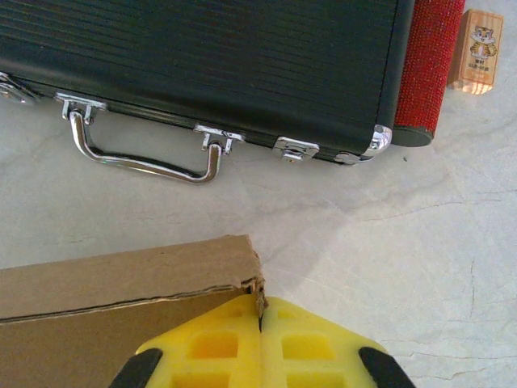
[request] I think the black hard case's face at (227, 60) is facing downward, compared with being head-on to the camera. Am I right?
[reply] No.
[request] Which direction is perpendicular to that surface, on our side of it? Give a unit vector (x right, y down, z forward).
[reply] x=0.05, y=-0.07, z=-1.00
